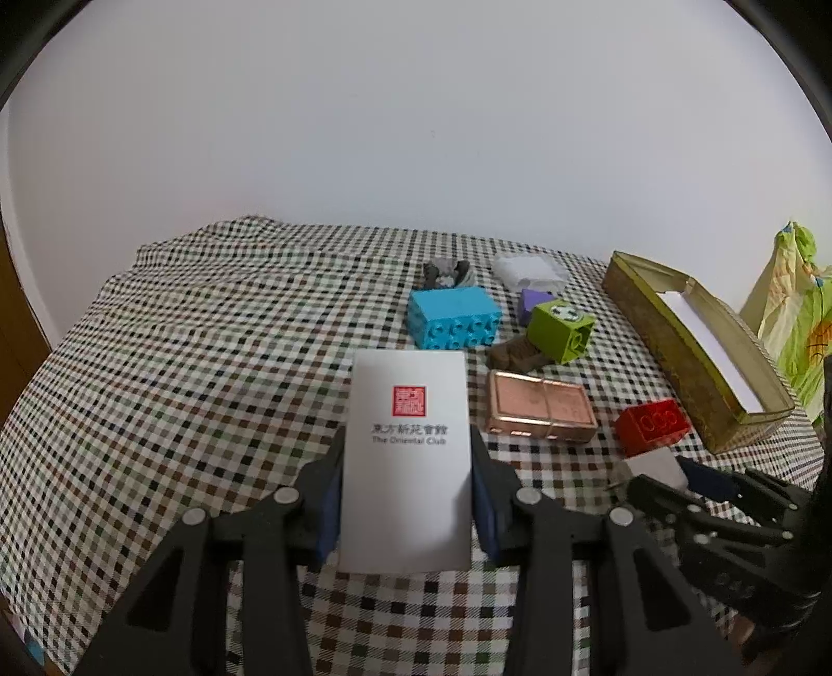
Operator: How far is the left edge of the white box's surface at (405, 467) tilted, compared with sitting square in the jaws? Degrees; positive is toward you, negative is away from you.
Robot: 2
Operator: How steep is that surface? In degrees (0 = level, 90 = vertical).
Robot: 21 deg
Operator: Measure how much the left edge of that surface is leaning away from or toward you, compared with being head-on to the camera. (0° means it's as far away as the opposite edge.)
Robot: 2 deg toward
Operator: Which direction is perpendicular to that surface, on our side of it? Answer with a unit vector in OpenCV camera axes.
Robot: (0.07, -0.49, -0.87)
